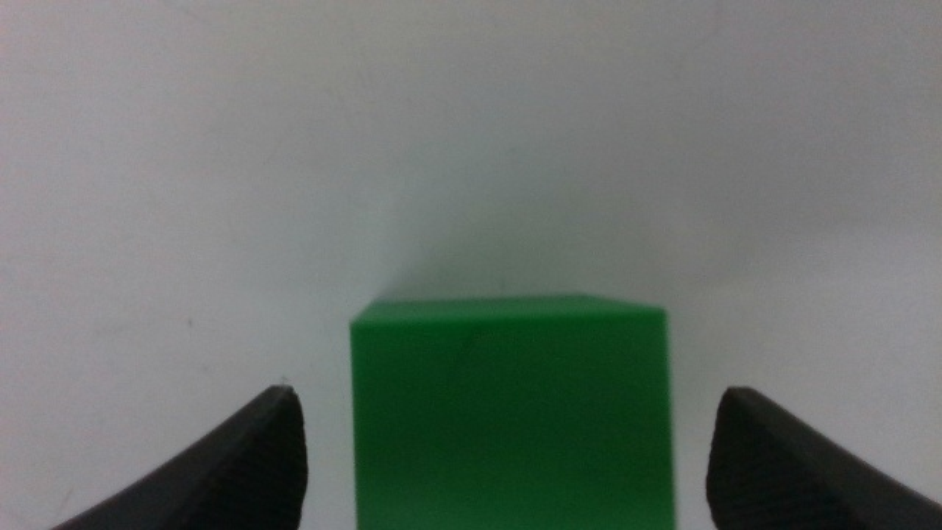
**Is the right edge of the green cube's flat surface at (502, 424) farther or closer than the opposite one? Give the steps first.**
Normal (right, down, forward): [0.10, -0.01, -0.99]
Result: farther

